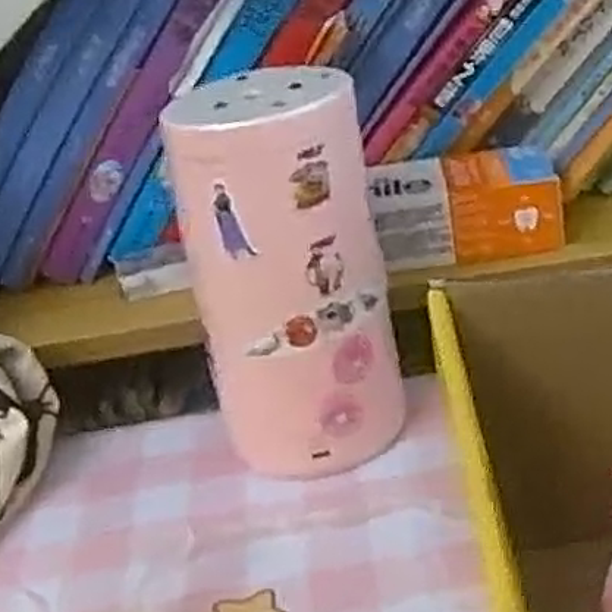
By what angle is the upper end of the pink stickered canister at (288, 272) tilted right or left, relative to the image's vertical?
left by 11°
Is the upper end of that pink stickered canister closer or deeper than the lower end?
closer
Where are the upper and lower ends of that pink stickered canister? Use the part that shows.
(252, 70) and (332, 472)
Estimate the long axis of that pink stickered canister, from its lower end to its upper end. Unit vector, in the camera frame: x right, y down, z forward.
x=-0.19, y=-0.90, z=-0.40
